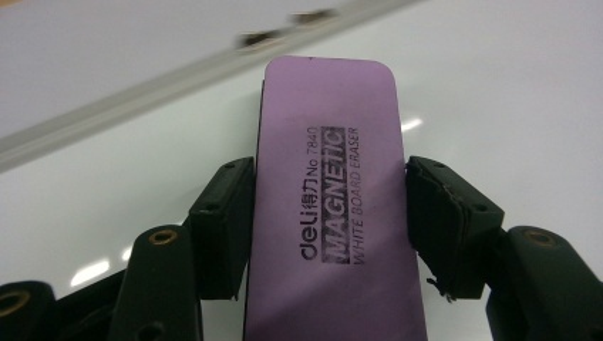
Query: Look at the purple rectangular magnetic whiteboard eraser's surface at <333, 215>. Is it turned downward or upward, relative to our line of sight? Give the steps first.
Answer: Normal (right, down, forward): (0.05, -0.40, -0.91)
Result: up
